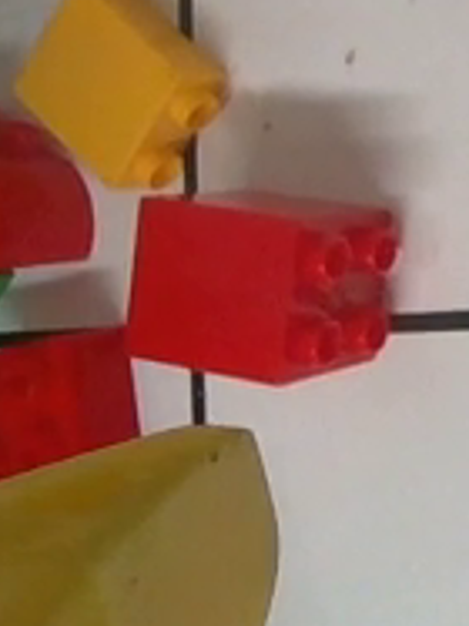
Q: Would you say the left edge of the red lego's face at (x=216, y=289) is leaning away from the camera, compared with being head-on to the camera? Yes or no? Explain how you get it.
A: Normal (right, down, forward): x=-0.62, y=0.12, z=-0.78
Result: yes
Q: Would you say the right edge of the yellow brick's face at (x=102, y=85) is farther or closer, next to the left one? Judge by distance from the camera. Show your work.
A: Normal (right, down, forward): x=-0.63, y=0.12, z=-0.77
Result: closer
